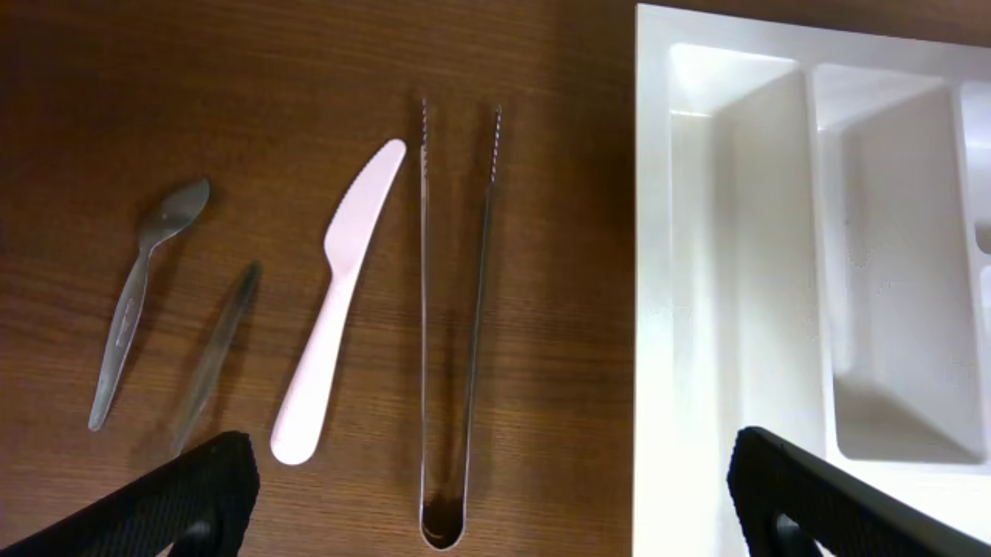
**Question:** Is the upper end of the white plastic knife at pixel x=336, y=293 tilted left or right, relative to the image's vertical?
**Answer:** Right.

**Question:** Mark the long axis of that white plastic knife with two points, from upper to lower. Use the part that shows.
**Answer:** x=382, y=134 and x=289, y=464

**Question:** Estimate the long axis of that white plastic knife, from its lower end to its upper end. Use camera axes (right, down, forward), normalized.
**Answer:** x=0.21, y=-0.95, z=0.22

